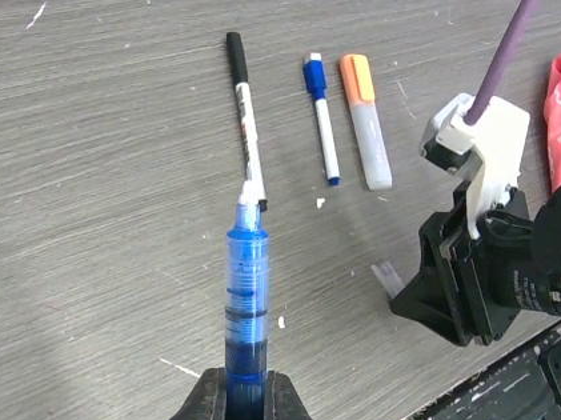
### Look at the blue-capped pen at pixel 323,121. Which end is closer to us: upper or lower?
The lower end

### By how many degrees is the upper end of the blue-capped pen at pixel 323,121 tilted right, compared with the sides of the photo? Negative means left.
-10

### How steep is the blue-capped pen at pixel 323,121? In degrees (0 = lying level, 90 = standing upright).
2°

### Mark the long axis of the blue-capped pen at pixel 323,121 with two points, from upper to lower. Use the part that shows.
311,53 and 335,185

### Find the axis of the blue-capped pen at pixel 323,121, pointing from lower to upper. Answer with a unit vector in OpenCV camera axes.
x=-0.18, y=-0.96, z=0.23

